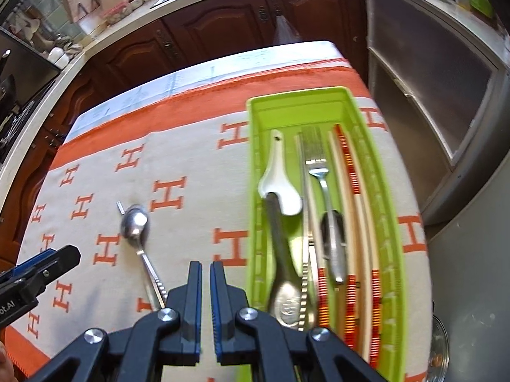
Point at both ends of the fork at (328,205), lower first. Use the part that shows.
(341,284) and (306,129)

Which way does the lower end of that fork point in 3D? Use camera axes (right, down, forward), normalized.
x=0.04, y=0.81, z=-0.59

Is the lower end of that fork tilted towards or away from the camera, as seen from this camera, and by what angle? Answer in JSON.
{"direction": "towards", "degrees": 34}

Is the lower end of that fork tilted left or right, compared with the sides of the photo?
right

